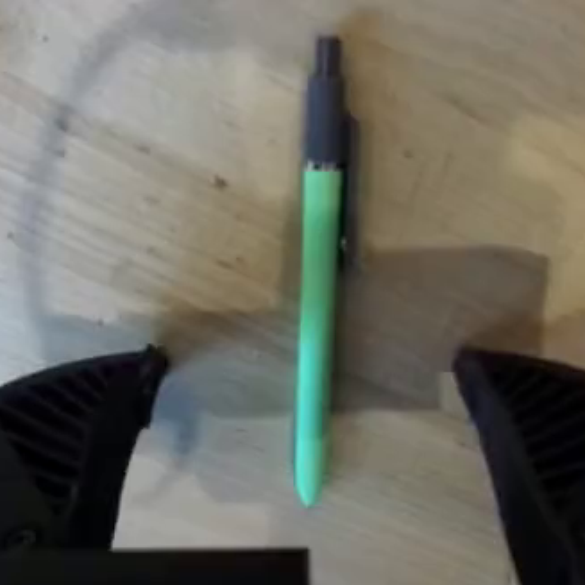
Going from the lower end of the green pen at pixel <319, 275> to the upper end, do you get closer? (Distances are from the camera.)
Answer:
Yes
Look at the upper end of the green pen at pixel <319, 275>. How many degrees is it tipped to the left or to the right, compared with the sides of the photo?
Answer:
3 degrees right
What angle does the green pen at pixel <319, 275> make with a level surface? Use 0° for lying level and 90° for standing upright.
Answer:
0 degrees
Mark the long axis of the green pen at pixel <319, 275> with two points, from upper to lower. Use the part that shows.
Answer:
<331, 36> and <307, 505>
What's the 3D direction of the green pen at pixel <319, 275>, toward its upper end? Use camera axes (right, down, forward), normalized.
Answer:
(0.03, -0.94, -0.35)
